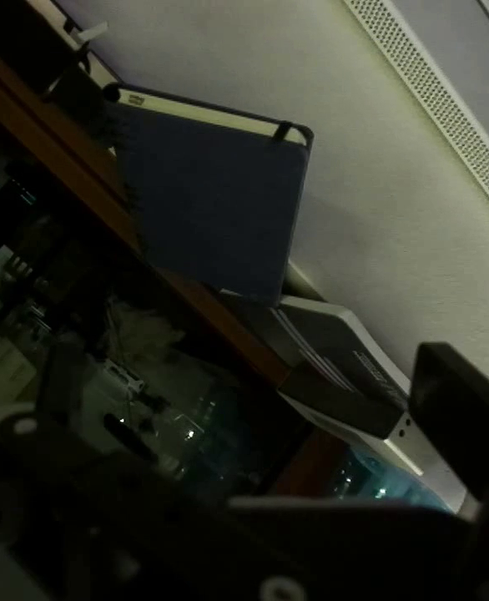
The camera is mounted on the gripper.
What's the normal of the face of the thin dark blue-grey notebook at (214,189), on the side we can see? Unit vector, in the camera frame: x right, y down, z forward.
[-0.41, 0.78, -0.47]
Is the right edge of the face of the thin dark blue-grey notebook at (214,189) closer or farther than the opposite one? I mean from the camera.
closer
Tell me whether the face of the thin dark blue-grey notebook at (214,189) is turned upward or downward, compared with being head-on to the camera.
down
